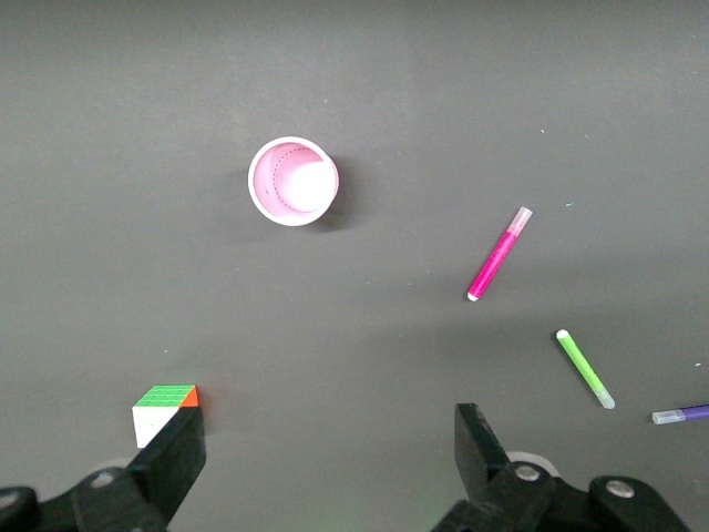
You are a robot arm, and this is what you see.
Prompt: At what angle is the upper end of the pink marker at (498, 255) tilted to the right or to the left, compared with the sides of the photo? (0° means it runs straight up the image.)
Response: 32° to the right

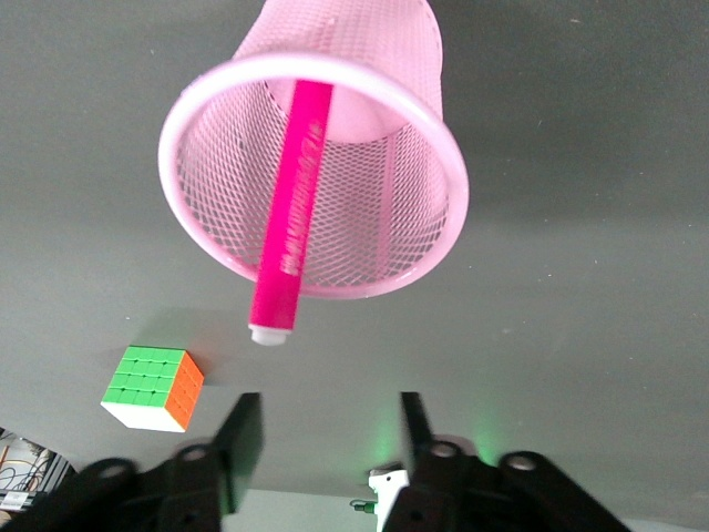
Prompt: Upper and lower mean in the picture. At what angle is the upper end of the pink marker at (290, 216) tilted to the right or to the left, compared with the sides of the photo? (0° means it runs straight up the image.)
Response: 11° to the right

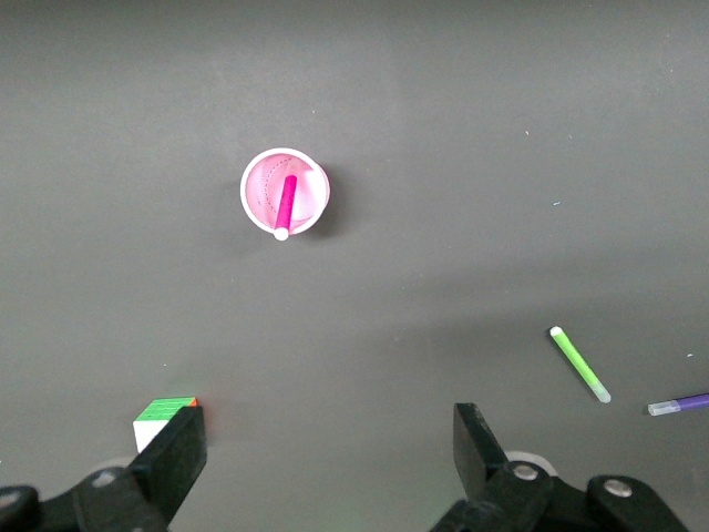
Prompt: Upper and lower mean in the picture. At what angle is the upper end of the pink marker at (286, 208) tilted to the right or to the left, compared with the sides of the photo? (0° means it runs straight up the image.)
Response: 11° to the right

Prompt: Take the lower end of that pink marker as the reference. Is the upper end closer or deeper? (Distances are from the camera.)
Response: deeper

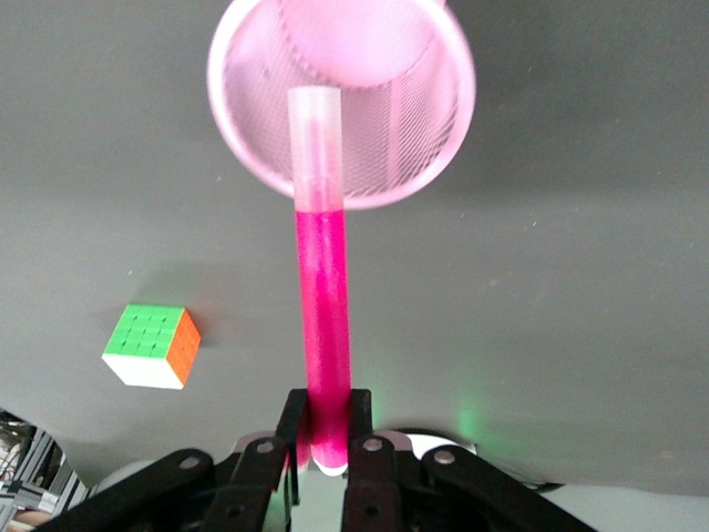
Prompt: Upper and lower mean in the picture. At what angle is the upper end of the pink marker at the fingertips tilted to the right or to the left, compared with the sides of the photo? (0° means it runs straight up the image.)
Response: 3° to the left

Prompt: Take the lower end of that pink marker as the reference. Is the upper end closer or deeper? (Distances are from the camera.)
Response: closer

